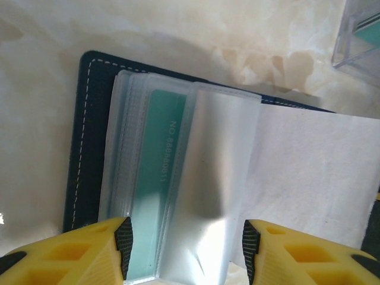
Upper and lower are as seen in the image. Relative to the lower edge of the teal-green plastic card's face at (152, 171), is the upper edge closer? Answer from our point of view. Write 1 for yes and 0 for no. 1
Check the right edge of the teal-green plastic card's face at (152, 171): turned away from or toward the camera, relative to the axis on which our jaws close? away from the camera
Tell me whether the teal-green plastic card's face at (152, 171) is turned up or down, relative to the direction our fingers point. up
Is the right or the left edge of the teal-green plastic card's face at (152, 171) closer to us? the left edge
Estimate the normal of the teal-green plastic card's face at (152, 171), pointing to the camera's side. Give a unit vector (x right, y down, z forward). (0.33, 0.20, -0.92)
